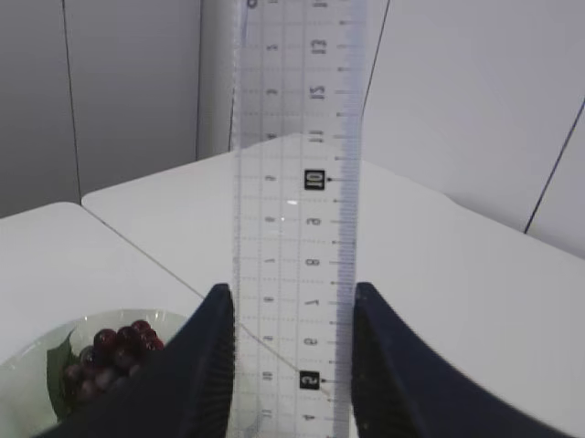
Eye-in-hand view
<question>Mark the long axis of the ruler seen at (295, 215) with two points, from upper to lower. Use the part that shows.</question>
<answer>(295, 0) and (295, 437)</answer>
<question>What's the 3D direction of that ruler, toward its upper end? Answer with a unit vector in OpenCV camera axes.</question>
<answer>(0.00, -0.99, -0.15)</answer>
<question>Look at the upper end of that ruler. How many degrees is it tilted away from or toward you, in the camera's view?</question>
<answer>Toward me by 10°</answer>
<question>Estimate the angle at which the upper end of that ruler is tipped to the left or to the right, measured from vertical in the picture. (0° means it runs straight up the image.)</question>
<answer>0°</answer>
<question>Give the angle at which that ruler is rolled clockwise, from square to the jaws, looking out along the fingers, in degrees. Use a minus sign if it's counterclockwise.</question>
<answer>0</answer>
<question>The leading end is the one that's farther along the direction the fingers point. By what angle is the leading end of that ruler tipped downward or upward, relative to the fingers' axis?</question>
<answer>Upward by 72°</answer>
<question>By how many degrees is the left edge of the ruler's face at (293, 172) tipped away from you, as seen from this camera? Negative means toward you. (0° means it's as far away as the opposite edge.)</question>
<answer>7</answer>
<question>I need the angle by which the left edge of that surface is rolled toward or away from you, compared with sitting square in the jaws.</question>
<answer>Away from me by 9°</answer>
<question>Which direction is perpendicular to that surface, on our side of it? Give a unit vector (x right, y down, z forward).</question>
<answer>(-0.13, 0.15, -0.98)</answer>
